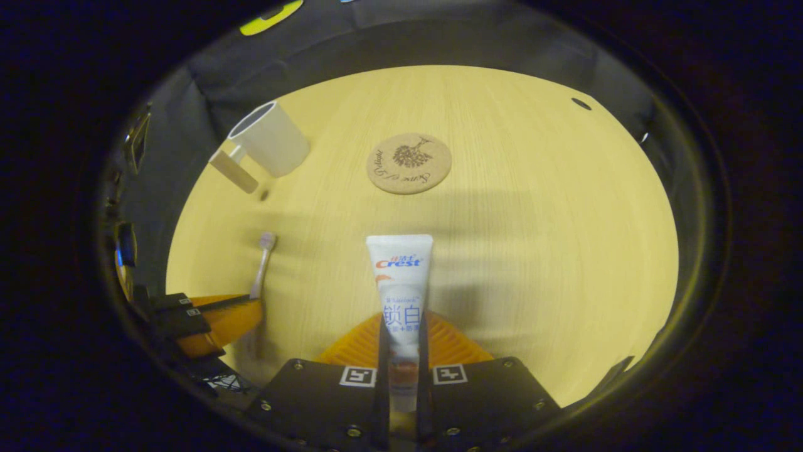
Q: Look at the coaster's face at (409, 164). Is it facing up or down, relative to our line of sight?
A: Up.
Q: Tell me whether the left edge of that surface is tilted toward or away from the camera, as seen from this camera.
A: Away.
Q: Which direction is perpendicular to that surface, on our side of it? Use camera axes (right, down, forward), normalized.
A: [-0.18, -0.36, -0.91]
